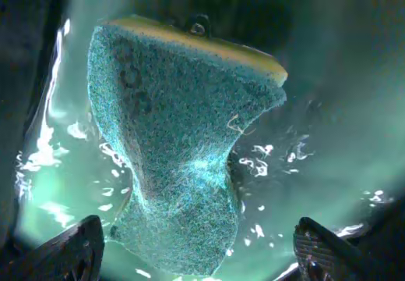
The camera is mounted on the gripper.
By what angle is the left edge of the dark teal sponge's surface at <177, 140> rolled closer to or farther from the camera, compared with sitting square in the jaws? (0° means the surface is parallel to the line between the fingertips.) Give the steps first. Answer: Normal (right, down, forward): (-0.05, 0.53, -0.85)
Line between the fingertips: (1.00, 0.01, 0.02)
Result: Farther from the camera by 3 degrees
